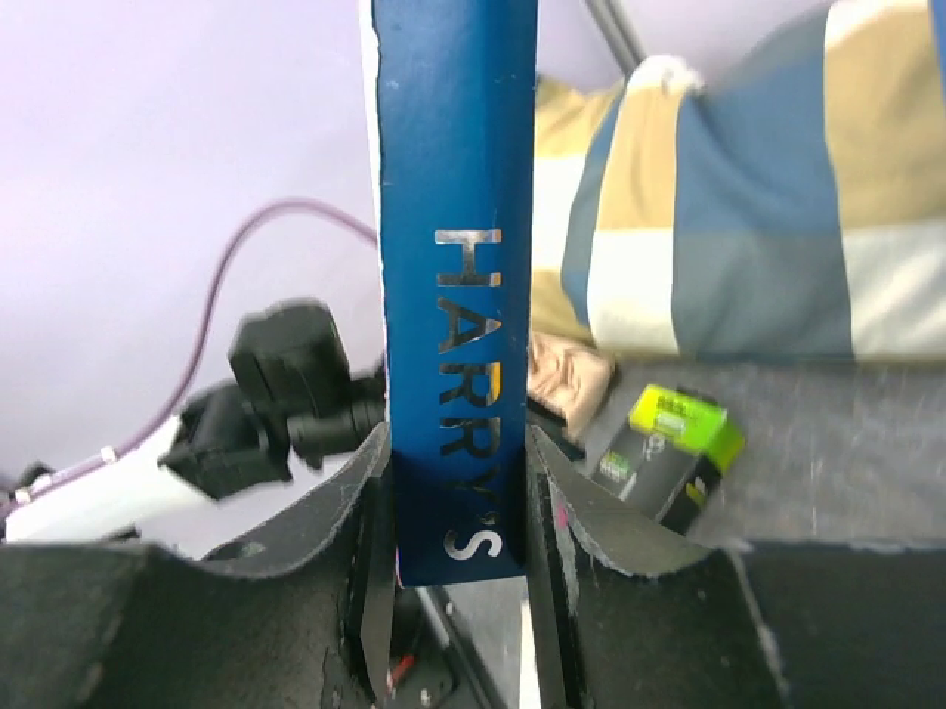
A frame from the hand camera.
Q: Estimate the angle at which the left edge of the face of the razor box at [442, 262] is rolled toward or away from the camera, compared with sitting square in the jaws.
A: 2 deg toward the camera
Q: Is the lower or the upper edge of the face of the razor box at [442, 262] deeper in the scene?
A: The lower edge
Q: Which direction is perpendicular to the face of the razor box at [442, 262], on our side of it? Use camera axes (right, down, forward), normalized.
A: x=0.04, y=0.31, z=-0.95
